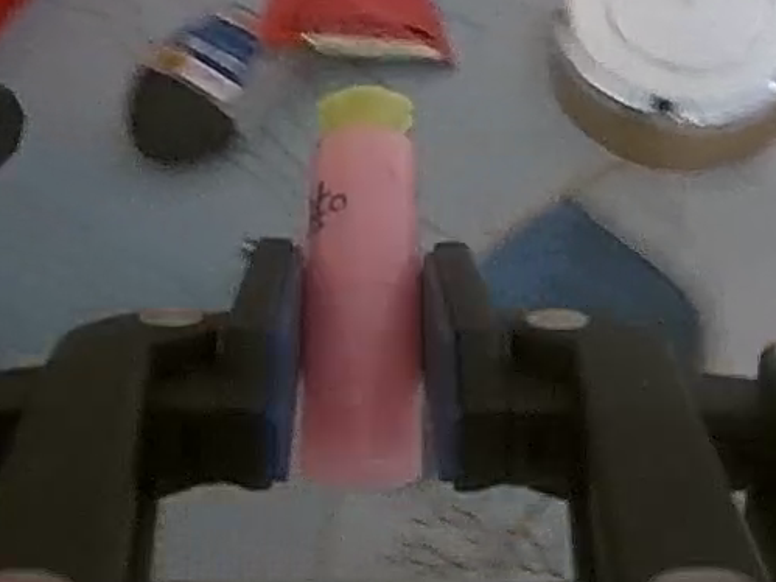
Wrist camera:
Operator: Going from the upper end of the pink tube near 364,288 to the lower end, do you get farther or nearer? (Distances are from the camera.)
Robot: nearer
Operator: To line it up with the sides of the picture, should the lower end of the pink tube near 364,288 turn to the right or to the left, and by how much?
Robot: turn it 1 degree to the left
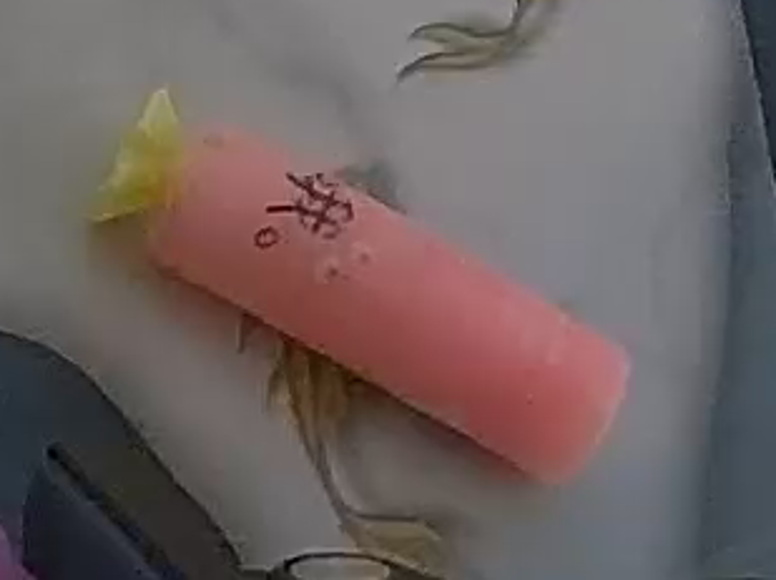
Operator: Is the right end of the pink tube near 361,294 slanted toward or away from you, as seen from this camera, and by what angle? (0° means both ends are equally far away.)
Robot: 12 degrees away from me
